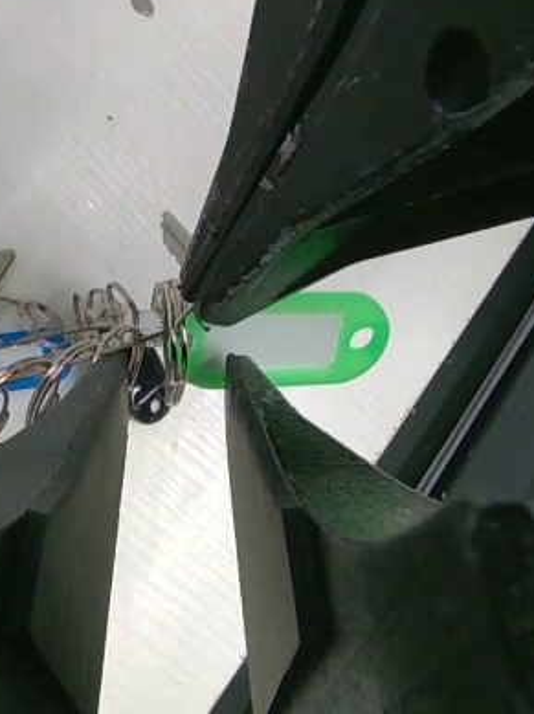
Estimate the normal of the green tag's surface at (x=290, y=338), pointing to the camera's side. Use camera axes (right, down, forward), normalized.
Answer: [0.34, 0.38, -0.86]
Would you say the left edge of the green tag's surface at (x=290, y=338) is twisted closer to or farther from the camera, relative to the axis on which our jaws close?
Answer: Closer to the camera.
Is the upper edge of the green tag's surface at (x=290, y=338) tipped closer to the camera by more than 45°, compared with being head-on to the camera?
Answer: No.
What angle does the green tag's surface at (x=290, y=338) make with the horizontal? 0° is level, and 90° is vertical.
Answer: 26°.
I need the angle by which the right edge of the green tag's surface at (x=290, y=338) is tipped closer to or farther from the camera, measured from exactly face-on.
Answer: Farther from the camera by 23°.
